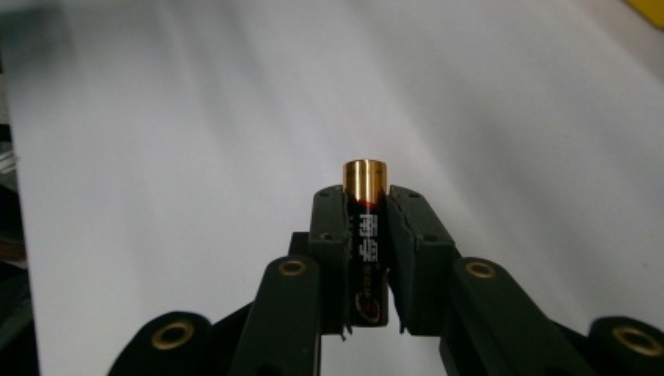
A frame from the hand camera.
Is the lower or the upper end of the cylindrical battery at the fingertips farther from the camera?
upper
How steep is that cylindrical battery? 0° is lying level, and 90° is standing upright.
4°
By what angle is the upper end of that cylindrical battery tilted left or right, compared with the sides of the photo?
left by 1°
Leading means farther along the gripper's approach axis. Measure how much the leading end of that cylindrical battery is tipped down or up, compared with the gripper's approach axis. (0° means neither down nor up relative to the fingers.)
up by 49°
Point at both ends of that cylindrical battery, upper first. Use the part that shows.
x=365, y=160 and x=370, y=326
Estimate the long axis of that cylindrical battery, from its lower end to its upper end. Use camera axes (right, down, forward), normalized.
[0.02, -0.92, 0.39]
